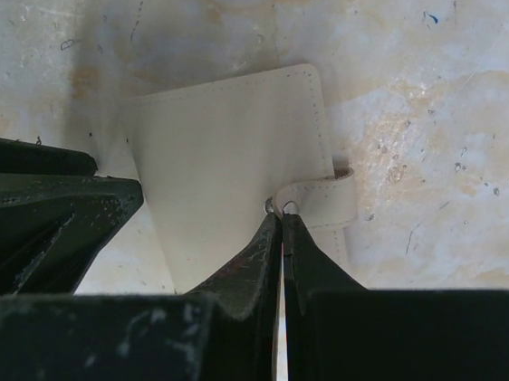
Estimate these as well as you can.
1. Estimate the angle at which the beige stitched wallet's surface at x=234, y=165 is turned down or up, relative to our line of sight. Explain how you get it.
Normal (right, down, forward): x=-0.08, y=0.33, z=-0.94
Result: down by 16 degrees
